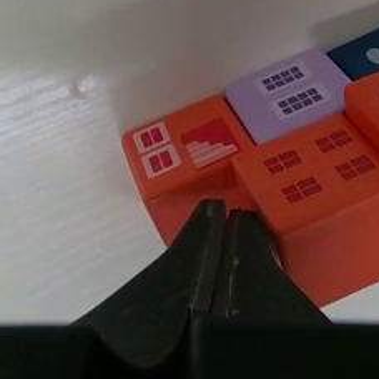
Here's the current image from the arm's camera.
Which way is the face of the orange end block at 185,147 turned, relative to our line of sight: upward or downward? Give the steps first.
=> Normal (right, down, forward): x=-0.31, y=-0.68, z=-0.66
Result: Up
